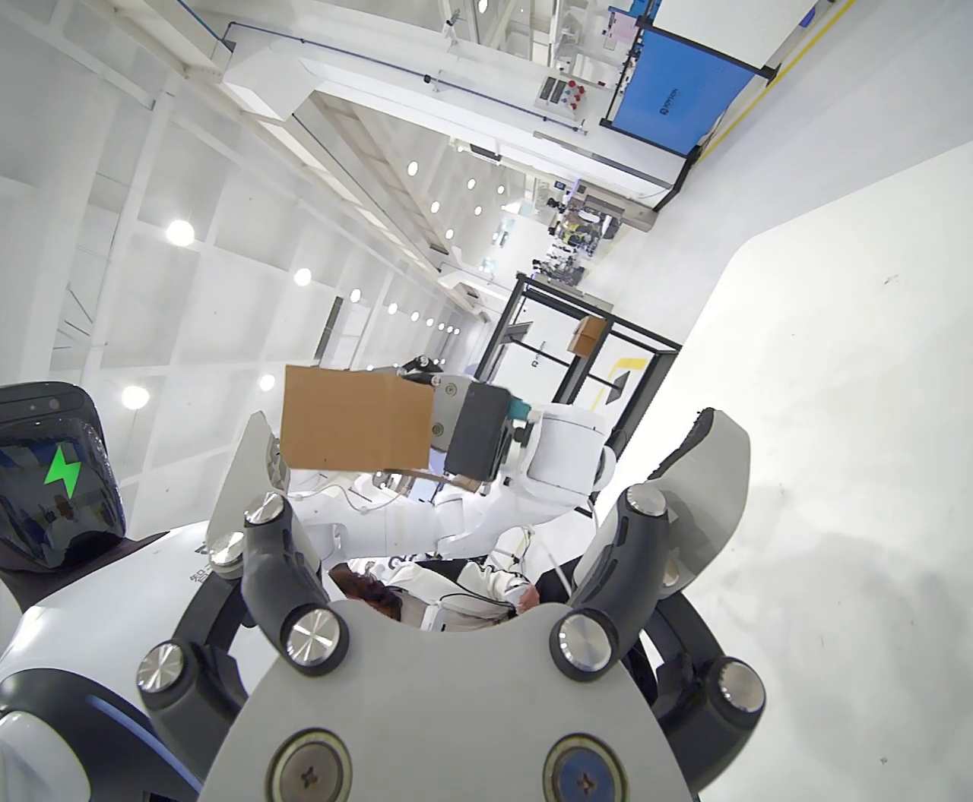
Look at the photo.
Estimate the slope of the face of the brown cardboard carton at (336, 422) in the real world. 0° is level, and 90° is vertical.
72°
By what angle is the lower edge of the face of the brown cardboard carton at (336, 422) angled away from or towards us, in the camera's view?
1° towards us
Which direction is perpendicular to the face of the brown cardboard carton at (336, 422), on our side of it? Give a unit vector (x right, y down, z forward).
(0.34, -0.07, -0.94)
